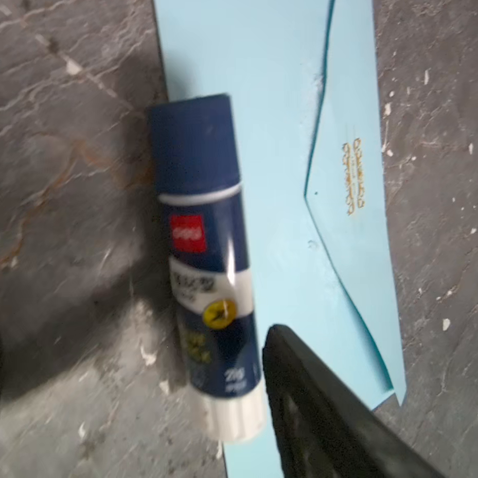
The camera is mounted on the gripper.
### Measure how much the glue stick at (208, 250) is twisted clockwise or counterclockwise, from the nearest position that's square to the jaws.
9 deg counterclockwise

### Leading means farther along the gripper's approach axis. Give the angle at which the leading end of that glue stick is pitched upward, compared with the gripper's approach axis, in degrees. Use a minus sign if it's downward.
71

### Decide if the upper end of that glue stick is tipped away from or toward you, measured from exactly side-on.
toward me

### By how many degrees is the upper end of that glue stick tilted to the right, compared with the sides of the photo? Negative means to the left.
-7

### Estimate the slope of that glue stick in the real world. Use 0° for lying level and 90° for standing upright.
1 deg

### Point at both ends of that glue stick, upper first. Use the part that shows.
(190, 99) and (230, 442)

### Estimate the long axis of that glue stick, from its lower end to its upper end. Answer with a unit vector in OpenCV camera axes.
x=-0.07, y=-0.93, z=-0.37

